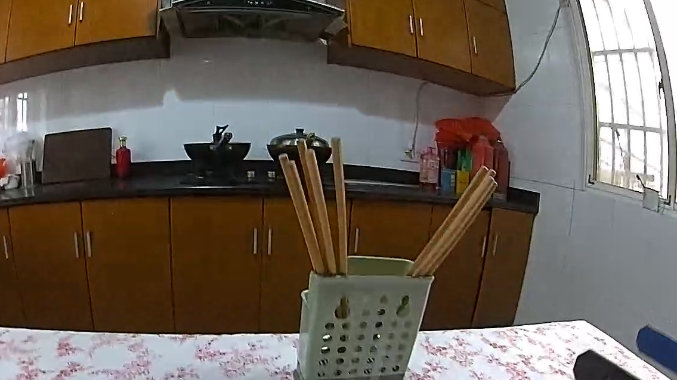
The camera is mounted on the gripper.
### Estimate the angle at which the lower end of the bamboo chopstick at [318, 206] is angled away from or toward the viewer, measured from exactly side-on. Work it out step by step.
Ends: lower [331, 275]; upper [303, 138]
Axis, upper to lower (right, down, forward): [0.13, 0.86, 0.49]
Result: Away from the viewer by 33°

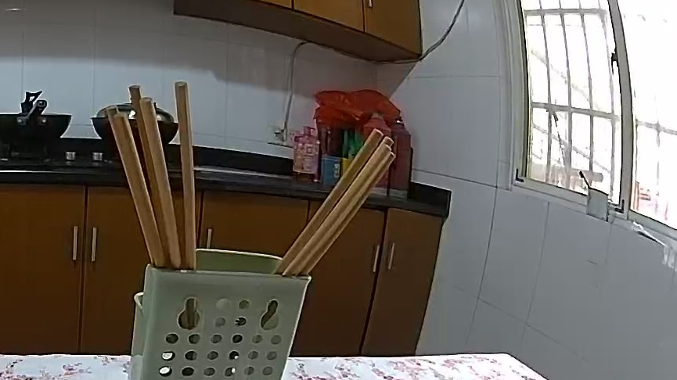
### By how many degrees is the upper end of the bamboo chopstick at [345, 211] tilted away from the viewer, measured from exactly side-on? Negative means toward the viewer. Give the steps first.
Ends: upper [391, 142]; lower [295, 277]
Axis, lower to upper (right, down, forward): [0.60, -0.80, -0.08]
Result: -6

